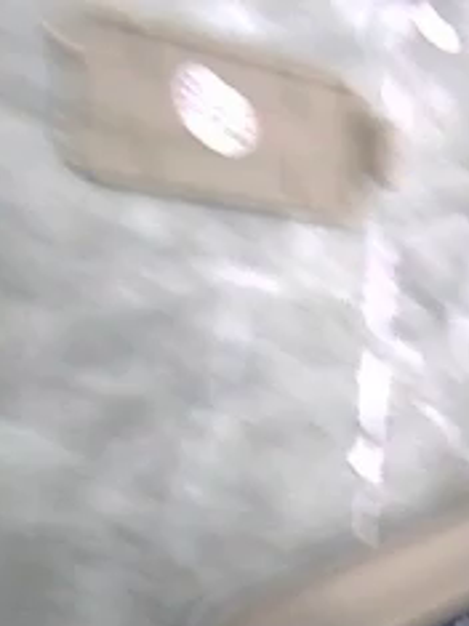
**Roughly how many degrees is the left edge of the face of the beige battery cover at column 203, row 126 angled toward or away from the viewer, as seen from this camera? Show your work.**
Normal (right, down, forward): x=0.55, y=-0.10, z=-0.83
Result: toward by 33°

